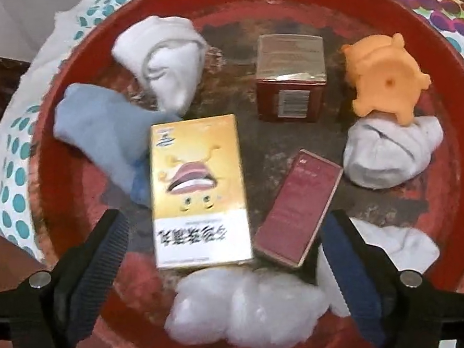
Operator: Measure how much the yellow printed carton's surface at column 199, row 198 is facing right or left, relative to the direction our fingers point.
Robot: 8° left
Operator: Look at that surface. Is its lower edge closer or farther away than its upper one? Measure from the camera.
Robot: closer
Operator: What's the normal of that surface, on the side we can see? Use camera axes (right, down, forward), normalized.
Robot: x=-0.06, y=-0.31, z=-0.95
